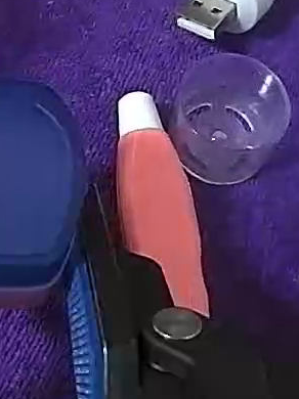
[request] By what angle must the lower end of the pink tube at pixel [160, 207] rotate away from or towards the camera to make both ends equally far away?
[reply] Turn it away from the camera by 23 deg
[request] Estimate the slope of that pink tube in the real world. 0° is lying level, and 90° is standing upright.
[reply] 4 deg
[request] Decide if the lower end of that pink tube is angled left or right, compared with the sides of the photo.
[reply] Right
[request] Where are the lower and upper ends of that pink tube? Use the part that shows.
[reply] [195, 319] and [123, 95]
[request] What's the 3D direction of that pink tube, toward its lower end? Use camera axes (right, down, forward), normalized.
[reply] x=0.28, y=0.87, z=-0.40
